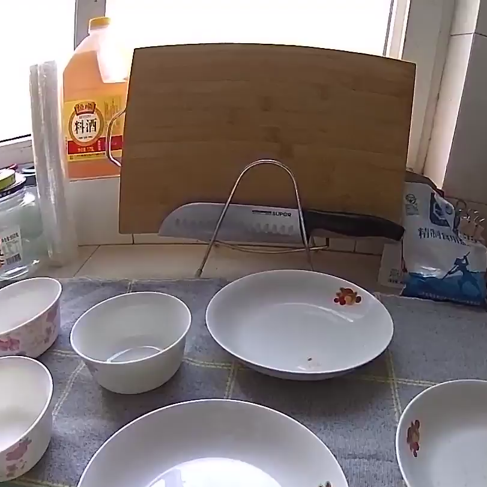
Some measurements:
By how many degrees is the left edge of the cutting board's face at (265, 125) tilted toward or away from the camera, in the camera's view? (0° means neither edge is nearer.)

0 degrees

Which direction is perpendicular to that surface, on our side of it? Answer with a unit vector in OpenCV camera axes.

(-0.05, 0.09, -0.99)

